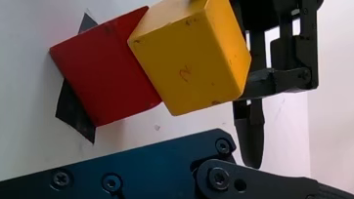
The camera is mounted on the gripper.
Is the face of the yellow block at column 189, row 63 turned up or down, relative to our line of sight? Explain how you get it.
Normal (right, down, forward): x=-0.24, y=0.44, z=-0.87
Result: Down.
